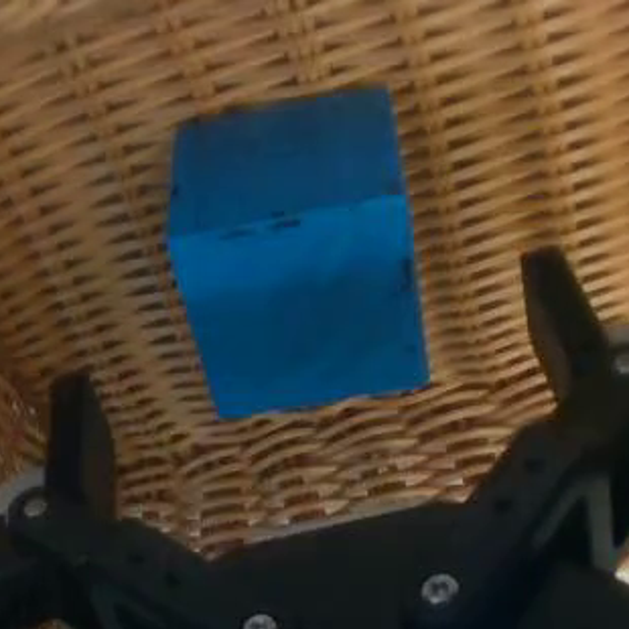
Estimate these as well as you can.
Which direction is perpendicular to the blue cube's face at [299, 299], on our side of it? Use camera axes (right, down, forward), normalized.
x=-0.01, y=0.63, z=-0.78
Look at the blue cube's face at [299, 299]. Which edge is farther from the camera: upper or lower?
The lower edge.
